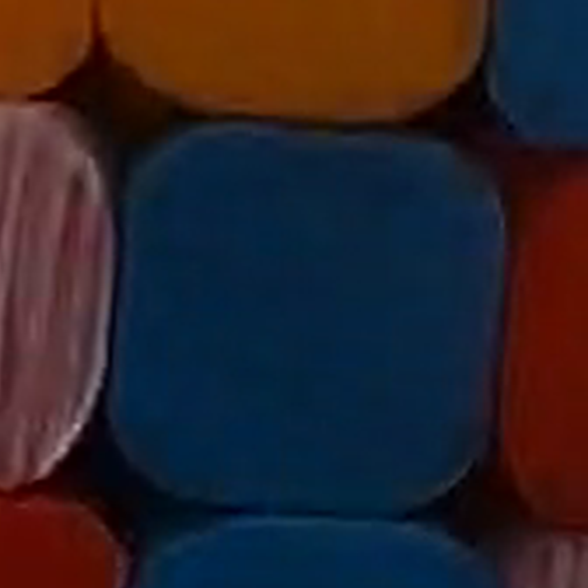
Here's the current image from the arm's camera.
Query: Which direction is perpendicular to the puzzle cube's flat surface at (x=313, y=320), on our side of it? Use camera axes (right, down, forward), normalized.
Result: x=0.12, y=0.16, z=-0.98
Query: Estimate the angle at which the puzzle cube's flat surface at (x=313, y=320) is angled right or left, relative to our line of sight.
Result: 8 deg right
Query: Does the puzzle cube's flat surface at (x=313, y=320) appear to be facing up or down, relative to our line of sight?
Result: down
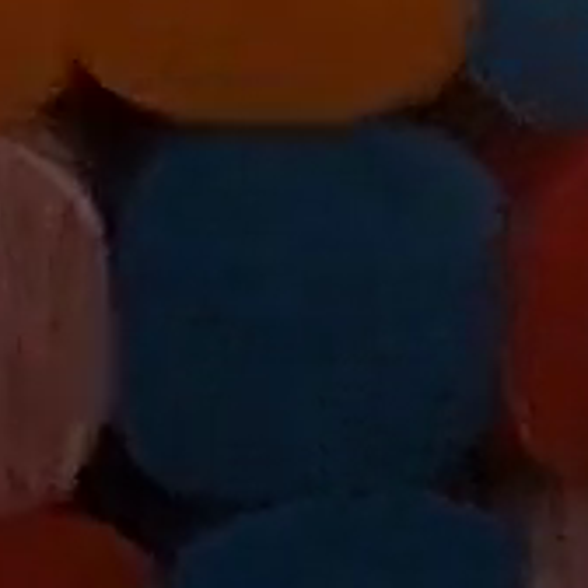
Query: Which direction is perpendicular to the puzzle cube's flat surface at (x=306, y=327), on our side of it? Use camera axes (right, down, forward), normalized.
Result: x=0.19, y=0.28, z=-0.94
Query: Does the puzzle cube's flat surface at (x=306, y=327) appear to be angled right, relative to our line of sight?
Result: yep
